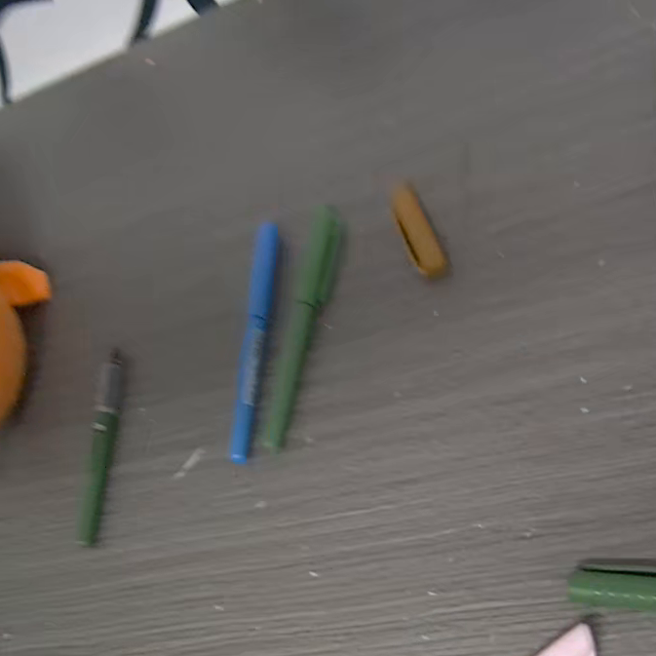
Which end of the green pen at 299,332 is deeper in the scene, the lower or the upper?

Upper

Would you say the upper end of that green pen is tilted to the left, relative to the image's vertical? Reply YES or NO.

NO

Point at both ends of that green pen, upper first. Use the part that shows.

334,208 and 266,450

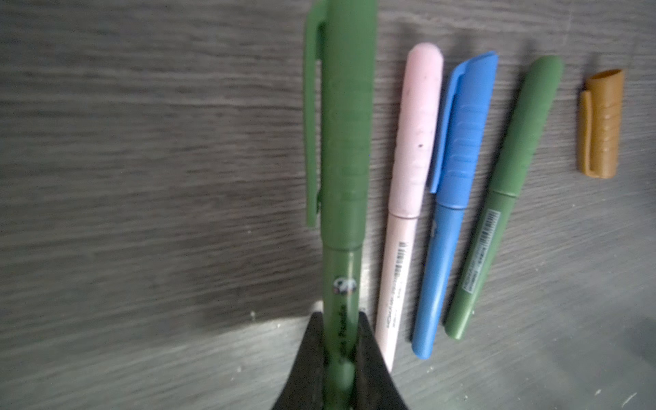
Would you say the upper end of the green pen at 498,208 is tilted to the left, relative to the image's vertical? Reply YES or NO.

NO

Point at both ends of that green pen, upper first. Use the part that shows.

551,55 and 451,337

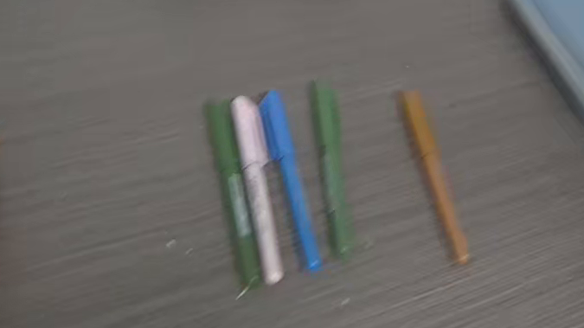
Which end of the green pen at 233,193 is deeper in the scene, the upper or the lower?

Upper

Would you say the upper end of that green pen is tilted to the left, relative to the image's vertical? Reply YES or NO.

YES

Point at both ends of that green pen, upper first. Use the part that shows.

213,99 and 252,287

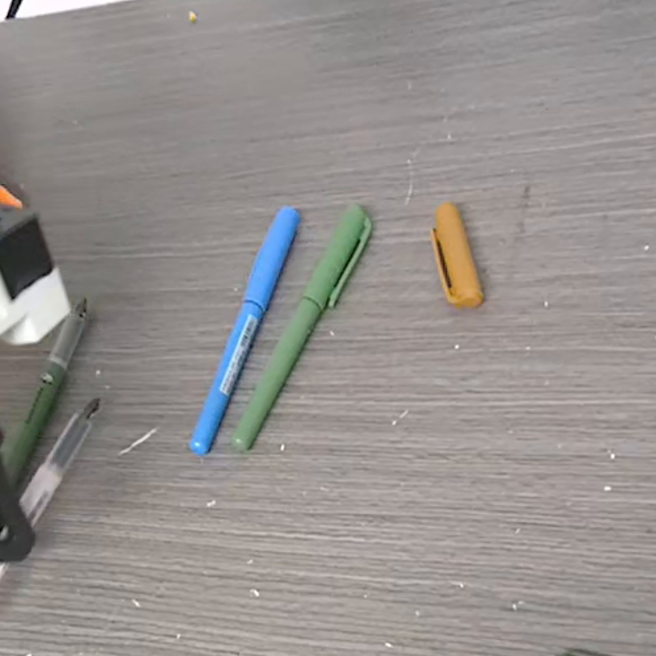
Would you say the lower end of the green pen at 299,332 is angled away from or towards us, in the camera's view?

Towards

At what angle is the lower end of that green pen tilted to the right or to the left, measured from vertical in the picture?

29° left

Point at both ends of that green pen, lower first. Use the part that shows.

235,448 and 366,210

